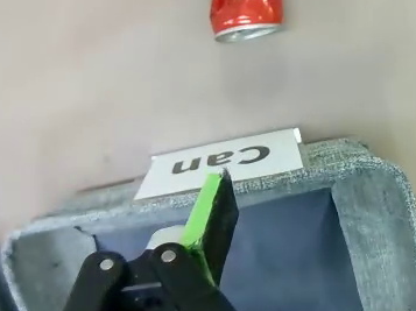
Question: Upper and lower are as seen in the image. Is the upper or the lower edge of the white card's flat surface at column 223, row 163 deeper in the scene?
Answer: upper

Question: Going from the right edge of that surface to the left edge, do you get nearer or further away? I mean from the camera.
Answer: further away

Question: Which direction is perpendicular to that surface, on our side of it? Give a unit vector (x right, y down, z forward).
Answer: (-0.27, -0.91, -0.31)

